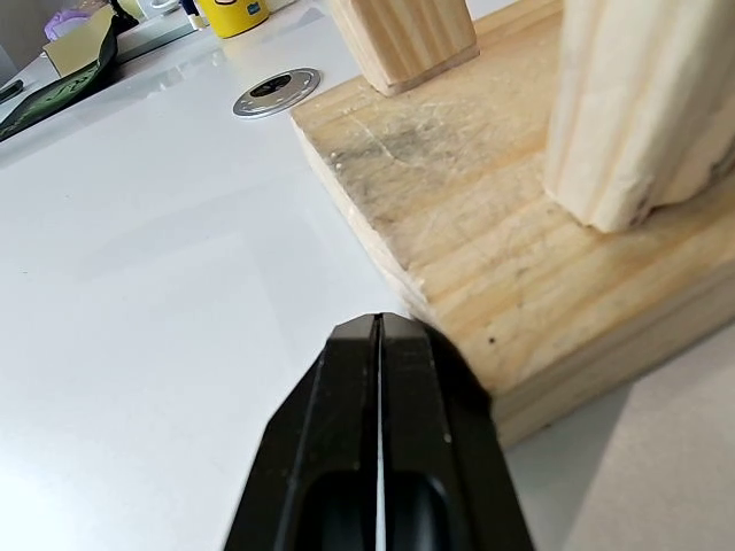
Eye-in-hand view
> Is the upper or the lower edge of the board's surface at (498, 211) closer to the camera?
lower
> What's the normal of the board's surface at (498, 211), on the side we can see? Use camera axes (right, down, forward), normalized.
x=-0.26, y=-0.64, z=-0.72
